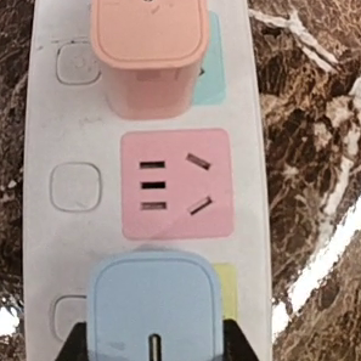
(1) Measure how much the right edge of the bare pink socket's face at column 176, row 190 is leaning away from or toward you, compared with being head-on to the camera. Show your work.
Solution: Normal (right, down, forward): (0.05, -0.11, -0.99)
Result: 2° away from me
